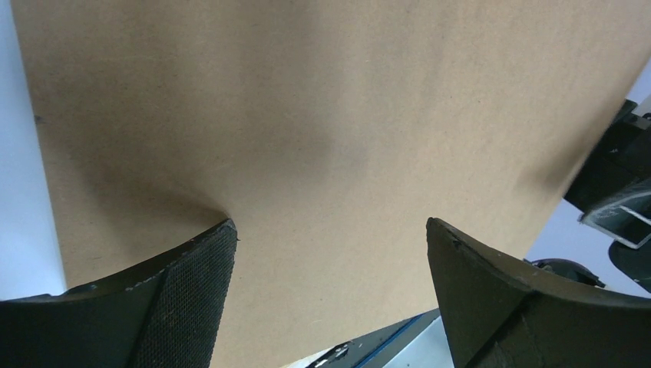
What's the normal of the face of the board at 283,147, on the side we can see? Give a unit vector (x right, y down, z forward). (0.48, 0.50, -0.72)
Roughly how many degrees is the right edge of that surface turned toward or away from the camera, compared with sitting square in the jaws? 30° away.
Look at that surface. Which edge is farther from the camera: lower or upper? Lower.
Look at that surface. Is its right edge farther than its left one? Yes.
